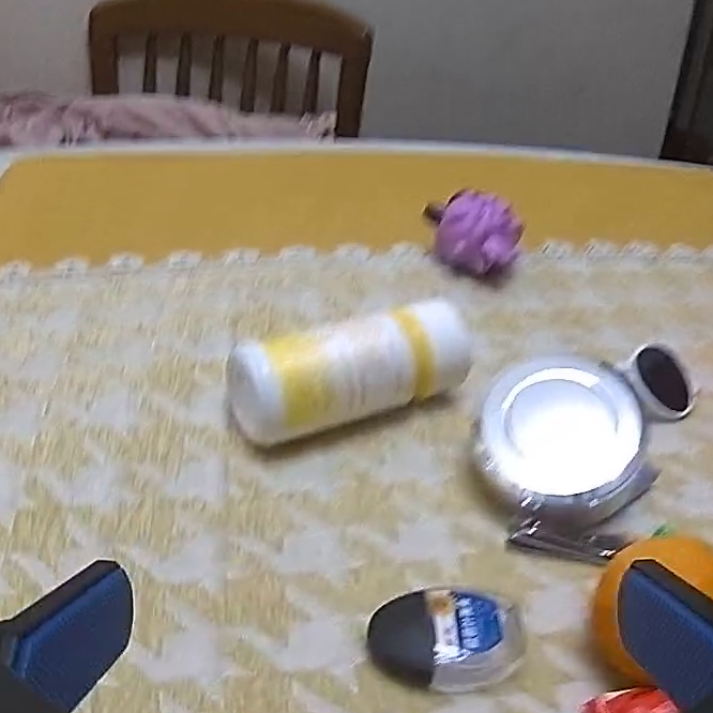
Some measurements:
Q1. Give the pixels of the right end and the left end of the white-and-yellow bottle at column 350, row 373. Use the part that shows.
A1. column 471, row 333 and column 229, row 413

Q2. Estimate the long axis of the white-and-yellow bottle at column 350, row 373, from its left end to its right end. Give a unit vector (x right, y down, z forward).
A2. [0.85, -0.27, 0.44]

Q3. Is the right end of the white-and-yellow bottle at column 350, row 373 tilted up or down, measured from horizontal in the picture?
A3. up

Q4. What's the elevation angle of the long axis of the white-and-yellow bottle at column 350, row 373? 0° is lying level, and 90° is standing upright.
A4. 2 degrees

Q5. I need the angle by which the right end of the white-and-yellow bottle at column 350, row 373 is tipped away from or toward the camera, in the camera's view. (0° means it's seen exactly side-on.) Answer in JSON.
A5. {"direction": "away", "degrees": 26}

